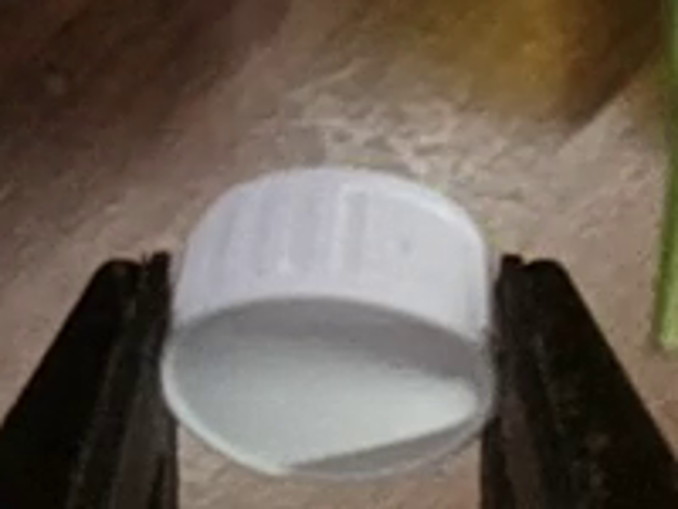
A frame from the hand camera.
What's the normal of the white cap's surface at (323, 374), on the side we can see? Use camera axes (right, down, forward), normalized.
[-0.09, 0.69, -0.72]
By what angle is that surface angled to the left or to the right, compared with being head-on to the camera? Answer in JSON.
{"direction": "left", "degrees": 9}
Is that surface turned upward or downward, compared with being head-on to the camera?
Down
